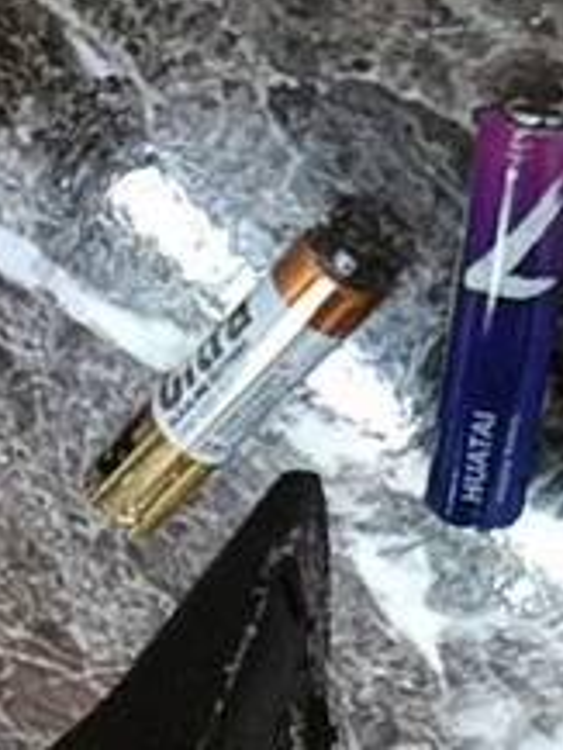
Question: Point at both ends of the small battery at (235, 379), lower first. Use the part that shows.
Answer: (103, 515) and (366, 243)

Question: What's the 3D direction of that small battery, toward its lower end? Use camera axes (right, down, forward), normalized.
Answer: (-0.60, 0.62, 0.50)

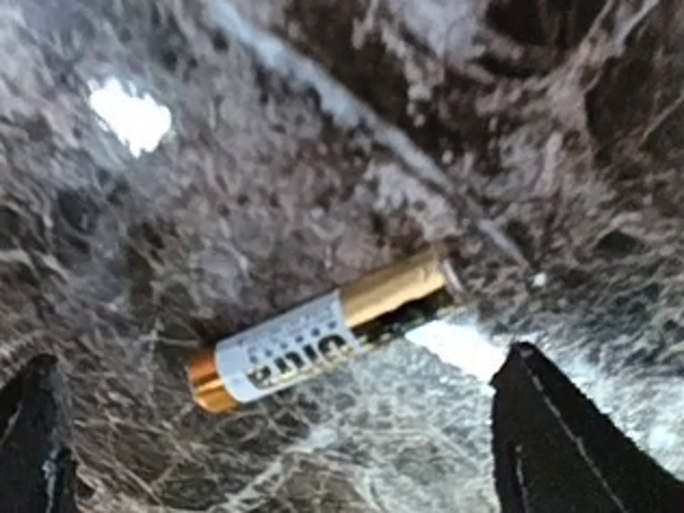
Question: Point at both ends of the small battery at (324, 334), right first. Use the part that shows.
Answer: (453, 269) and (192, 391)

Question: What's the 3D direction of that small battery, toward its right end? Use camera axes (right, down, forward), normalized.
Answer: (0.83, -0.44, -0.34)

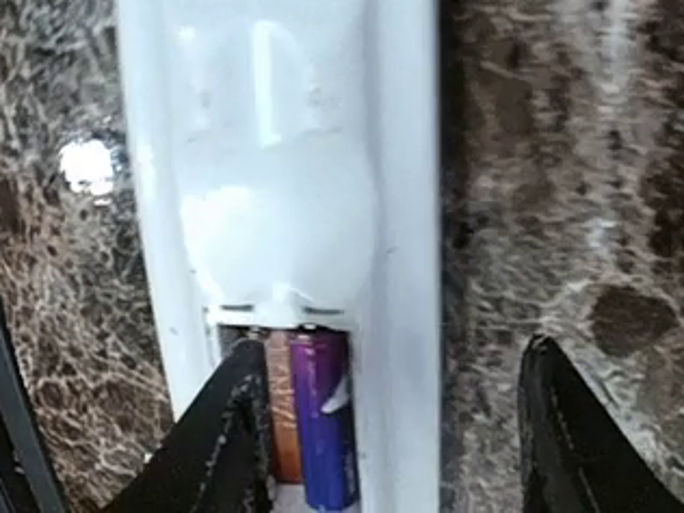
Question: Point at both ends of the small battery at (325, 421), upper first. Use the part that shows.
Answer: (317, 330) and (335, 512)

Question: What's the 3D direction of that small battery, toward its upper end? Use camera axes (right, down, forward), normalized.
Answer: (-0.05, -0.89, -0.46)

